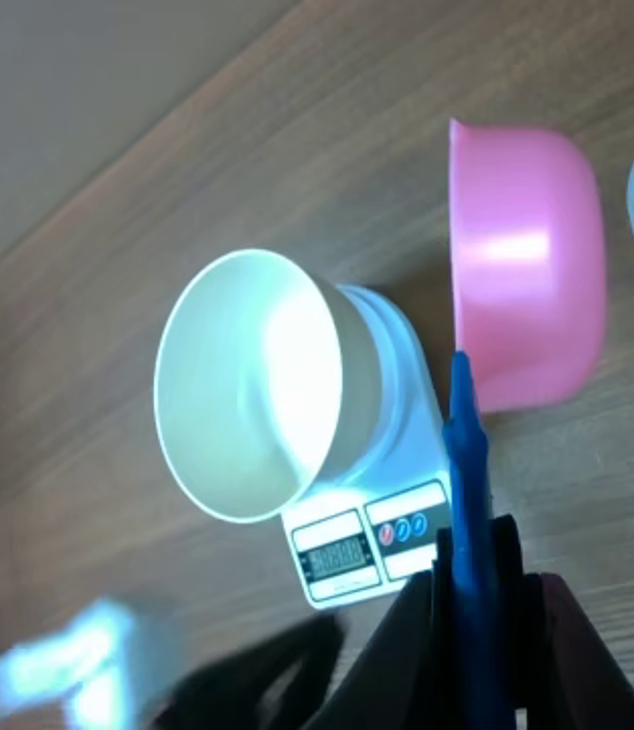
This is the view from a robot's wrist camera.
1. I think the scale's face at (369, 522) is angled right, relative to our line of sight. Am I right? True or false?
false
